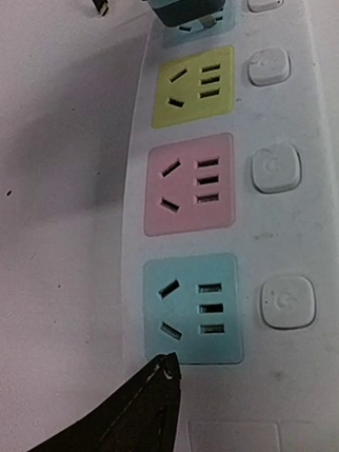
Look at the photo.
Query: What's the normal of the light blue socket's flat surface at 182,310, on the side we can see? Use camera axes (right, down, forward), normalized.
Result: [-0.48, -0.25, -0.84]
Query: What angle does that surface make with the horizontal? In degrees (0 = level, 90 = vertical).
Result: 0°
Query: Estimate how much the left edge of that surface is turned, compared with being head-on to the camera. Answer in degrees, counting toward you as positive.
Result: -27
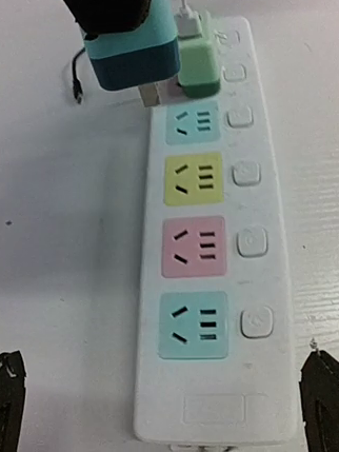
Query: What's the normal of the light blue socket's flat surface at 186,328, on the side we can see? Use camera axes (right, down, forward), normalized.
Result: [-0.20, -0.39, -0.90]
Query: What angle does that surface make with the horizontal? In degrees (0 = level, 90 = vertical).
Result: 0°
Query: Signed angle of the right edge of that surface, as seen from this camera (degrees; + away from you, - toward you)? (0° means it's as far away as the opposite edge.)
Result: -9
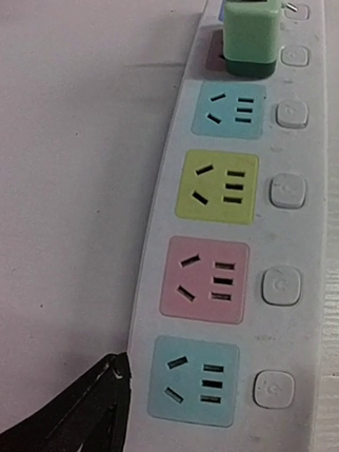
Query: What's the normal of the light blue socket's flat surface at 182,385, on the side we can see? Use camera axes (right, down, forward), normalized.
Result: [-0.19, -0.31, -0.93]
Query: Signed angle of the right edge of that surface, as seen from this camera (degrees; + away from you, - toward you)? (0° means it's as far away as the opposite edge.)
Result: -10
